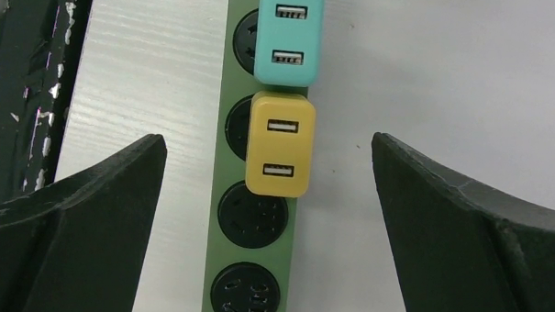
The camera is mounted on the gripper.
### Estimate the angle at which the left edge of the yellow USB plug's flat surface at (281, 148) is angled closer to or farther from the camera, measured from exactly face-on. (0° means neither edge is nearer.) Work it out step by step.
Normal (right, down, forward): [0.02, 0.22, -0.97]
Result: 2° closer.

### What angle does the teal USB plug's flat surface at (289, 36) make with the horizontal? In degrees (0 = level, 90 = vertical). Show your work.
Normal (right, down, forward): [0.03, 0.20, -0.98]
Up: [0.02, 0.20, -0.98]
Result: 1°.

